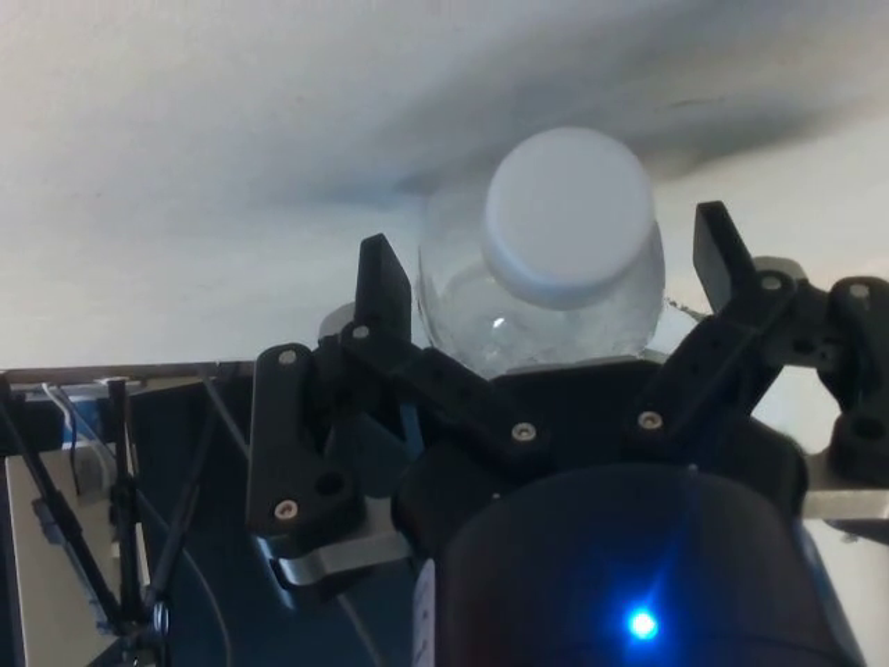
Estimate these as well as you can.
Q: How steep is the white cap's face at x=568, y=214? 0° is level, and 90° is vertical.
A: 87°.
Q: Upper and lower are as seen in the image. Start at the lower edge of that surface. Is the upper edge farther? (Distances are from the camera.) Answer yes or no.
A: Yes.
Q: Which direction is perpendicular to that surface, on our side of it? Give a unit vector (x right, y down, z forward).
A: [-0.08, -0.15, -0.99]
